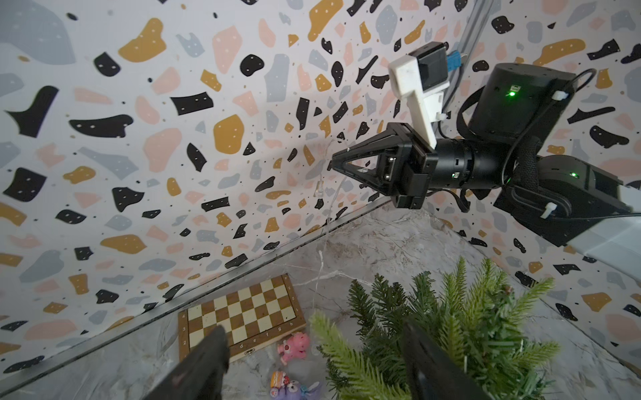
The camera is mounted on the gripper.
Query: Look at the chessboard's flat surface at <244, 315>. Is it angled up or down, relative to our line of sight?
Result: up
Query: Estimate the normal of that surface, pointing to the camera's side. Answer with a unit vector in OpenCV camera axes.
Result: (0.10, -0.73, -0.68)
